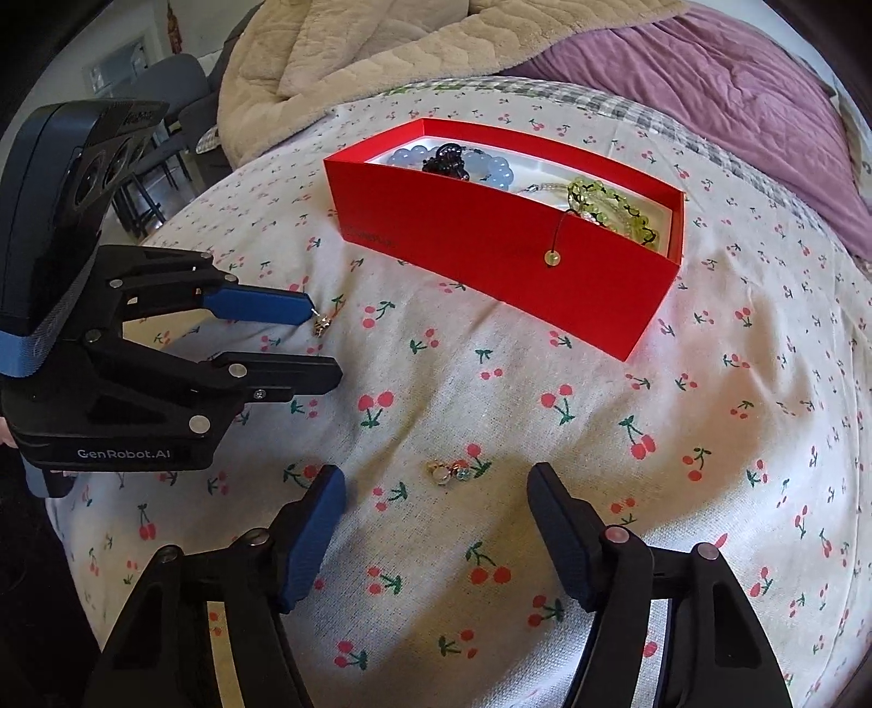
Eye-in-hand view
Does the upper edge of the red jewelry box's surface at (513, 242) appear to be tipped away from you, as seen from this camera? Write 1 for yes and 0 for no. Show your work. Normal (right, down, forward): x=-0.58, y=0.65, z=-0.49
Result: 0
